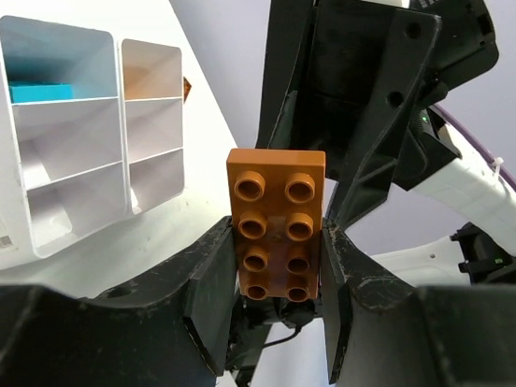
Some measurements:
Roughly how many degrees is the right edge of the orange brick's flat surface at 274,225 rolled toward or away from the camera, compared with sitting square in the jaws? 1° toward the camera
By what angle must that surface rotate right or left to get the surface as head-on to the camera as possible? turn it 5° right
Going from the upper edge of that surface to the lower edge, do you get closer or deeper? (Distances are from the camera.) deeper
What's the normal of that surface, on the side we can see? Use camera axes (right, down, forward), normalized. [-0.11, 0.57, -0.82]
